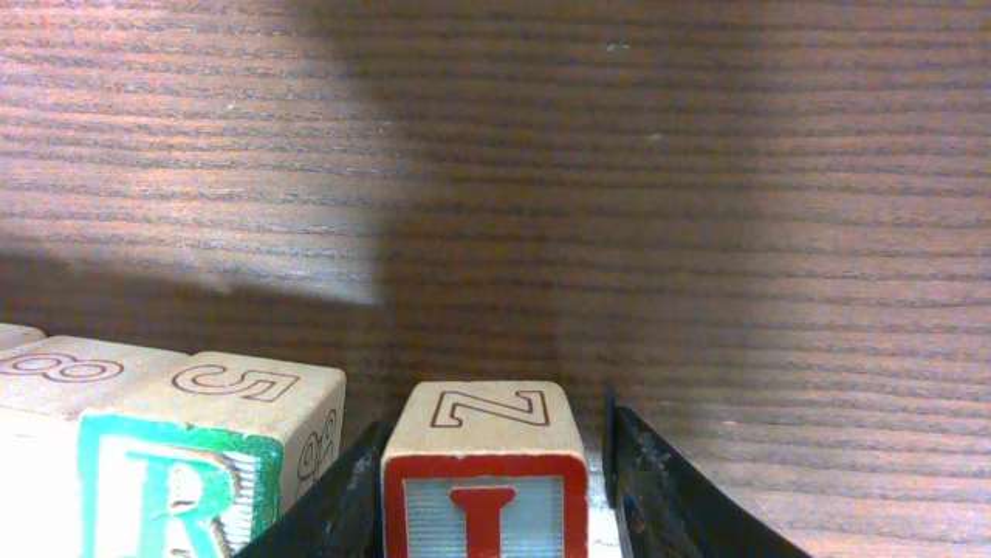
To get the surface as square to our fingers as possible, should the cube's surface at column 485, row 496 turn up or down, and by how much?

Turn it down by 18°.

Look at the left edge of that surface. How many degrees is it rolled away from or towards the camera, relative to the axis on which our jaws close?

Towards by 1°.

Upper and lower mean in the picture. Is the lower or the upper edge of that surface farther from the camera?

Lower.

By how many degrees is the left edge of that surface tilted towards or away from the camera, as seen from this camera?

Towards by 1°.

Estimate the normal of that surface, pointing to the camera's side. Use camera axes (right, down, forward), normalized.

x=0.03, y=0.11, z=-0.99

